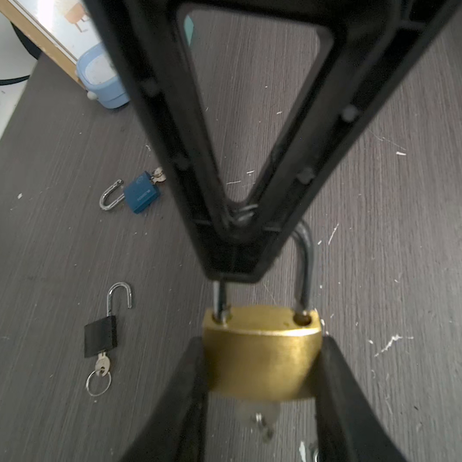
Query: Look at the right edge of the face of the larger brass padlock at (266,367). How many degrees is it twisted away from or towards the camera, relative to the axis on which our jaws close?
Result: 3 degrees towards.
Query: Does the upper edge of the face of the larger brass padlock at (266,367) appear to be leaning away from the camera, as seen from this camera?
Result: No.
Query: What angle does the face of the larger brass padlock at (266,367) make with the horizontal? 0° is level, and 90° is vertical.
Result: 43 degrees.
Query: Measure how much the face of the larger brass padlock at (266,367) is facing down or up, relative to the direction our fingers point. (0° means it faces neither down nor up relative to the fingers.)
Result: 10 degrees up.
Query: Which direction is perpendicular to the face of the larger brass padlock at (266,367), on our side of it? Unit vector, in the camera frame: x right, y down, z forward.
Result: x=-0.12, y=0.41, z=-0.90
